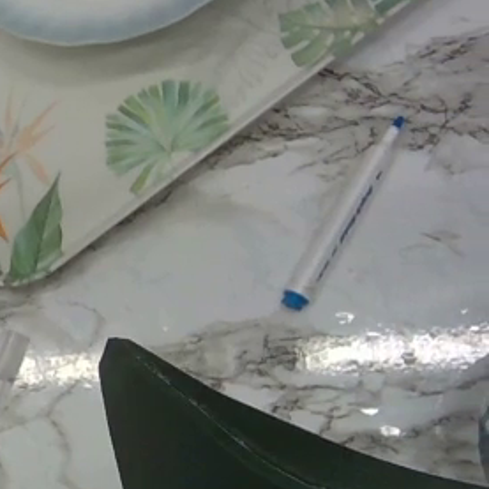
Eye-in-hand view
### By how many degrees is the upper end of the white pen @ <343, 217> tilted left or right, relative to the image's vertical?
31 deg right

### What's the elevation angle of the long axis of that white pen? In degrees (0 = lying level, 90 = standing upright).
1 deg

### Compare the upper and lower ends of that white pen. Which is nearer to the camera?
lower

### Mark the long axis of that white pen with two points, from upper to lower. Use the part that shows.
<403, 118> and <288, 307>

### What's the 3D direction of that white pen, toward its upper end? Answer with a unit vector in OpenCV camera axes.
(0.47, -0.85, 0.23)

